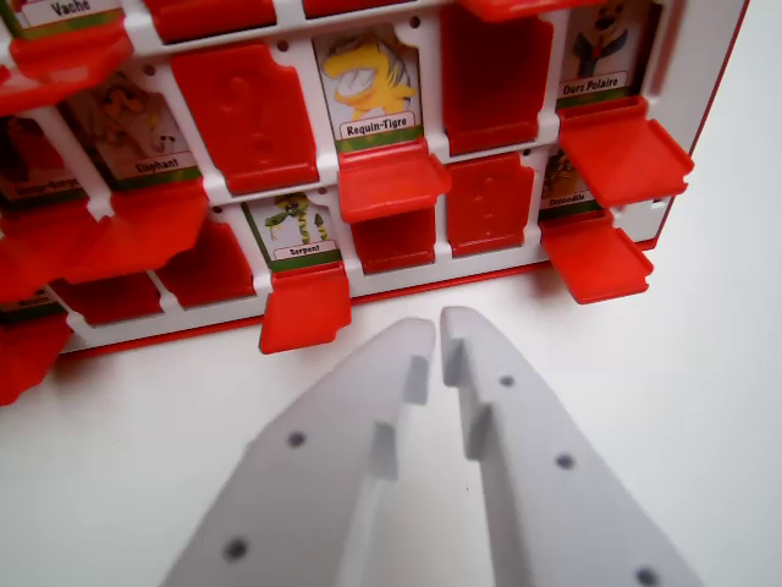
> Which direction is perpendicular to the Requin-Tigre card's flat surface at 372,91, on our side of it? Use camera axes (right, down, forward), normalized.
x=0.14, y=0.71, z=-0.69
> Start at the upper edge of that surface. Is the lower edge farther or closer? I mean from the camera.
farther
